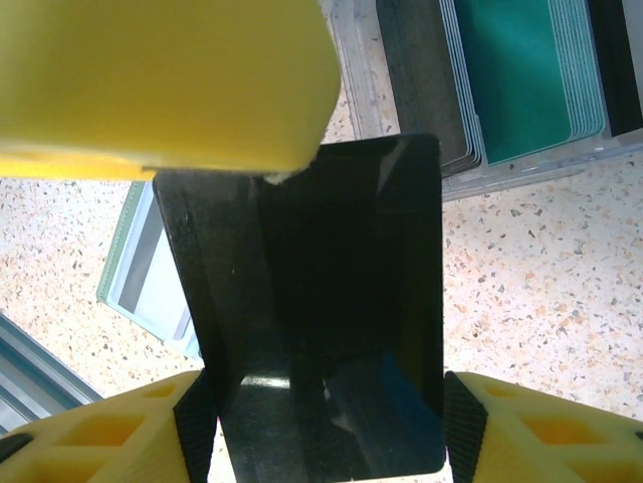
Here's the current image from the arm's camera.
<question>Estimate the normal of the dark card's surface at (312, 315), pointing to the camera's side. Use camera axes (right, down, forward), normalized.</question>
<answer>[0.02, 0.35, -0.94]</answer>
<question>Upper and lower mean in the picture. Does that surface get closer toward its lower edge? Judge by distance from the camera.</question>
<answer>Nope</answer>
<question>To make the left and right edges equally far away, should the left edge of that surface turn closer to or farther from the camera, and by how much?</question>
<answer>0°</answer>
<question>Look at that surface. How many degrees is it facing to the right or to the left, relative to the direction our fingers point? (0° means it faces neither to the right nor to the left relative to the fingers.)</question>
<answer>Right by 2°</answer>
